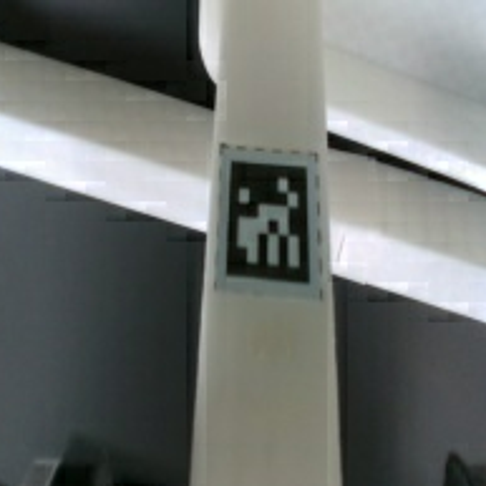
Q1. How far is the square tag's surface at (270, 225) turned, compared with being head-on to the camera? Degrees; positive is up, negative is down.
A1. 33

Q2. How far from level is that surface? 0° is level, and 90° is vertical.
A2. 77 degrees

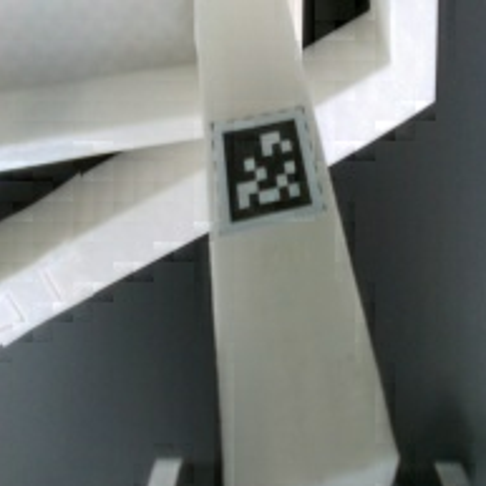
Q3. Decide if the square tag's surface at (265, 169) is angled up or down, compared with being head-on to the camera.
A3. up

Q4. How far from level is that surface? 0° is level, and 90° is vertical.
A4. 84 degrees

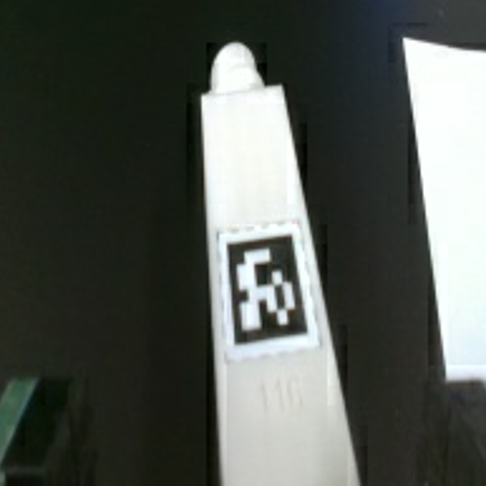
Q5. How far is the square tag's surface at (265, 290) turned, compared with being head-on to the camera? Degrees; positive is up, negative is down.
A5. 39

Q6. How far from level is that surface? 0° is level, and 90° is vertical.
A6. 2 degrees

